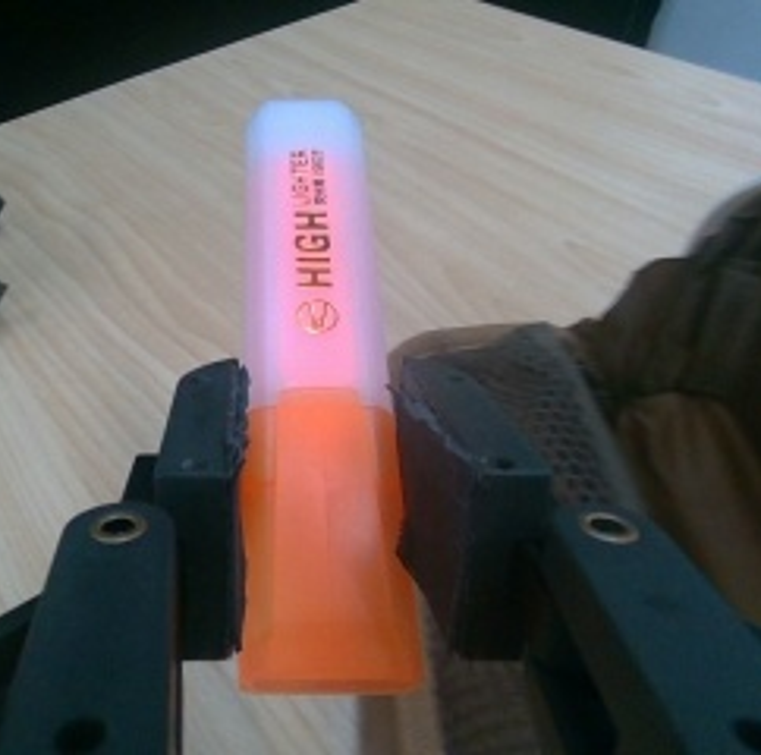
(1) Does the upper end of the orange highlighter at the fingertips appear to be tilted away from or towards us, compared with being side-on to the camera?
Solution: Away.
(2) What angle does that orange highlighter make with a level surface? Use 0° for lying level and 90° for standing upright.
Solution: 14 deg.
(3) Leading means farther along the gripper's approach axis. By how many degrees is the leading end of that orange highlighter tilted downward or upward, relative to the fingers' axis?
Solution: 42 deg up.
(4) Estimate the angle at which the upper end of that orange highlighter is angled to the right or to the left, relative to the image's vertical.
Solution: 3 deg left.
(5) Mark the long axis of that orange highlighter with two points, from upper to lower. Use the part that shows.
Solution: (304, 99) and (333, 693)
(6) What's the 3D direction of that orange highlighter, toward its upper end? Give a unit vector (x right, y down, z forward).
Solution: x=-0.09, y=-0.87, z=0.49
